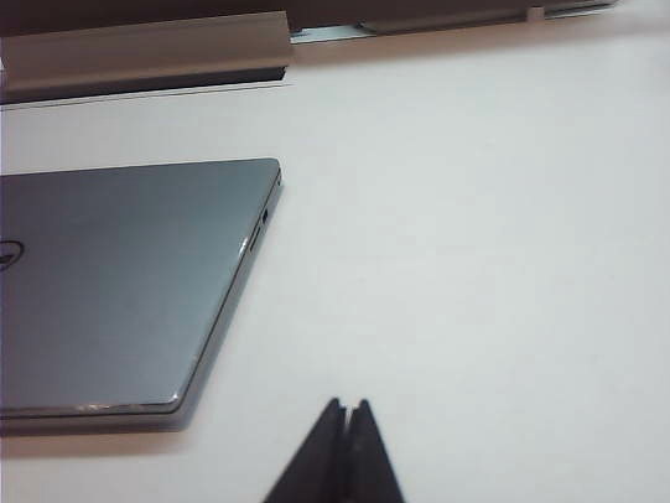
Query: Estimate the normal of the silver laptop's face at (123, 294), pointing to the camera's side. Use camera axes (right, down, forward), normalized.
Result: (-0.15, -0.79, -0.60)
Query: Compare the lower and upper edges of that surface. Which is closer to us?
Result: the lower edge
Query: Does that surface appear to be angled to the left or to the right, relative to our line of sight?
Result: to the left
